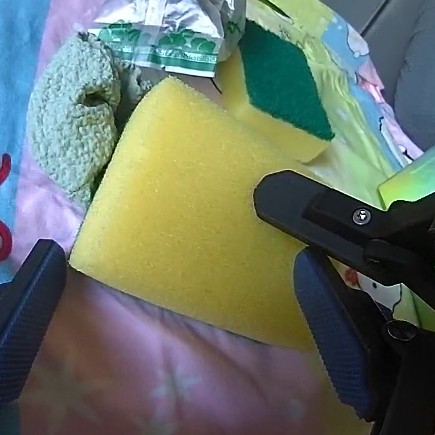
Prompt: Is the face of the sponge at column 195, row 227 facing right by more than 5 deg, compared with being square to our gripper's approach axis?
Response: Yes

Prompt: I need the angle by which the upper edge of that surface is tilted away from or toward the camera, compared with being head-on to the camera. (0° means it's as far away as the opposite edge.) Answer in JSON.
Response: {"direction": "toward", "degrees": 6}

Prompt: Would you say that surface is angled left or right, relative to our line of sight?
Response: Right

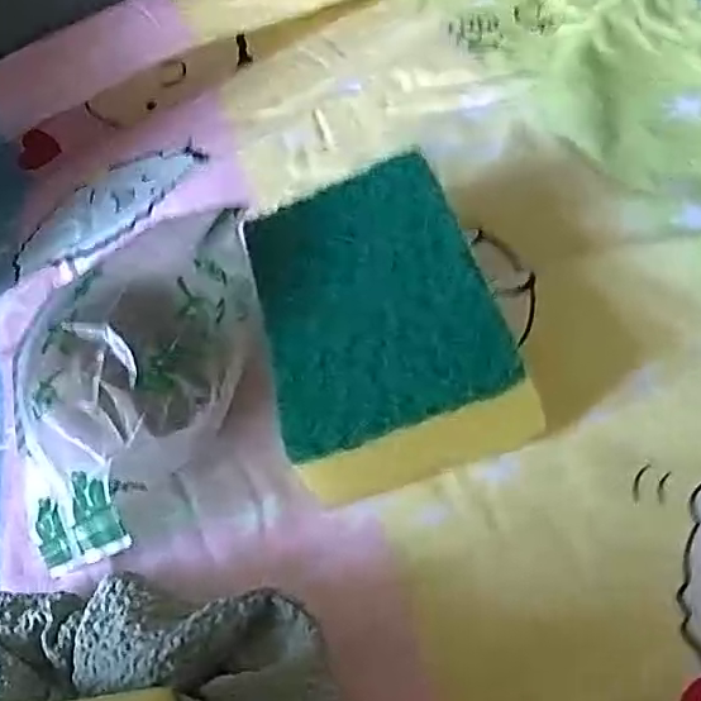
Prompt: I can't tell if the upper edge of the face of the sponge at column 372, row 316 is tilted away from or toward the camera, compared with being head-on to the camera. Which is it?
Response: Away

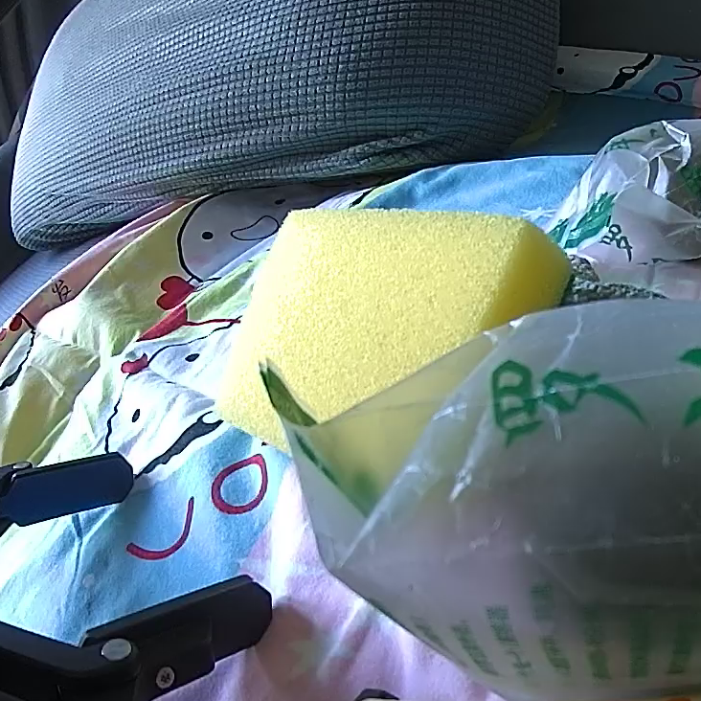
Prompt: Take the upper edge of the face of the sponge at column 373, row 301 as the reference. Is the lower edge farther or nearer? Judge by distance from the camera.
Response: Nearer

